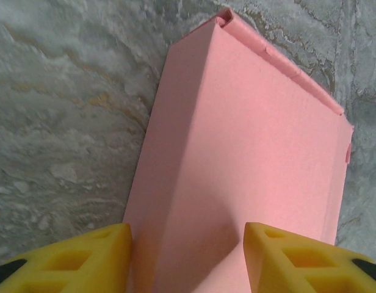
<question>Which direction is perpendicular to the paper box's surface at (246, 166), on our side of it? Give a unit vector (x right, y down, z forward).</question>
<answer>(0.56, 0.04, -0.83)</answer>
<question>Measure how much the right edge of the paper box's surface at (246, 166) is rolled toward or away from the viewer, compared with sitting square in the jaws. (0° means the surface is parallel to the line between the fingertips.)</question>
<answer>Away by 34 degrees.</answer>
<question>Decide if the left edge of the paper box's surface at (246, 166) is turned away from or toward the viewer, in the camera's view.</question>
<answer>Toward.</answer>
